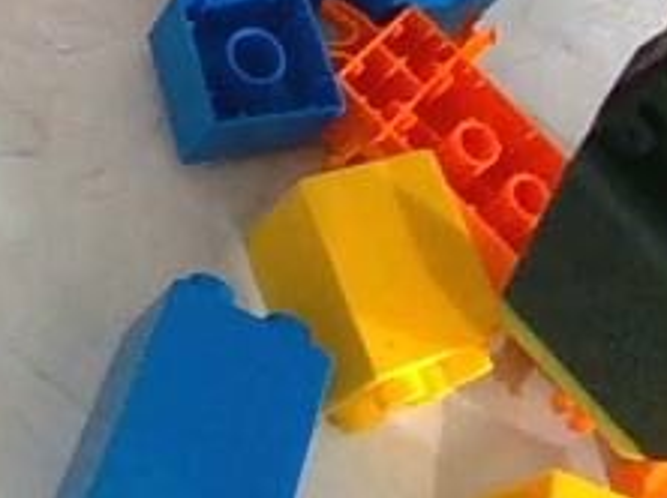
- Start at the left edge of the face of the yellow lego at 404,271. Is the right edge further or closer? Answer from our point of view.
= further
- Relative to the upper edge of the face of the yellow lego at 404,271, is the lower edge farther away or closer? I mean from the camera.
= closer
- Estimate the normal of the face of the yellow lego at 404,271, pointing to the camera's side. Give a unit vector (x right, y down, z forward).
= x=0.36, y=-0.34, z=-0.87
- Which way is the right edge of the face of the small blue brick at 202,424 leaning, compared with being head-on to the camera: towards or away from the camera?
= away from the camera
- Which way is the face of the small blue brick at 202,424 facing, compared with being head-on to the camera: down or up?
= up
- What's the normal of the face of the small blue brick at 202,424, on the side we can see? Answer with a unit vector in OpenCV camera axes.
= x=0.41, y=-0.33, z=-0.85
